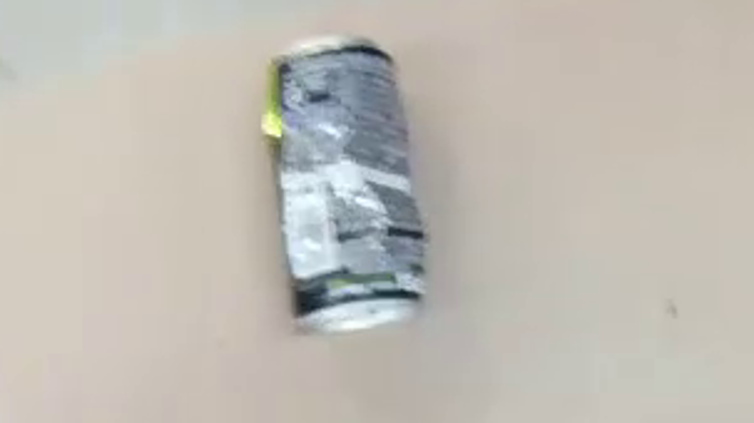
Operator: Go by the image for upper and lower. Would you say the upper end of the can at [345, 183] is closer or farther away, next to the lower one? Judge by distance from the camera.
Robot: farther away
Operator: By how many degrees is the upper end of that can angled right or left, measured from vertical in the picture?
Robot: 9 degrees left
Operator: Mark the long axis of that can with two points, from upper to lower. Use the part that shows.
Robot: [324, 38] and [368, 327]
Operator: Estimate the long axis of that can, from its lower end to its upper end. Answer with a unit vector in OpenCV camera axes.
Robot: [-0.16, -0.96, 0.24]
